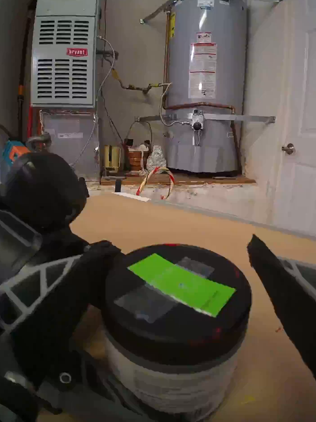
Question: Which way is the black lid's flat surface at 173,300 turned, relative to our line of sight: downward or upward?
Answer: Up

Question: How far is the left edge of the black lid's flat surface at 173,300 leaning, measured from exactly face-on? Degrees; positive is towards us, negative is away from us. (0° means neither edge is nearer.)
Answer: 4

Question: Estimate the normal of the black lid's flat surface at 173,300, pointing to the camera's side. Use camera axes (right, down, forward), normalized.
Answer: [0.03, -0.89, -0.45]

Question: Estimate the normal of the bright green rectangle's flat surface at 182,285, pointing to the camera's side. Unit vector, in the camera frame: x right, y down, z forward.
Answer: [0.03, -0.90, -0.43]

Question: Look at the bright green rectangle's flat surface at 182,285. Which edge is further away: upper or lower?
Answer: Upper

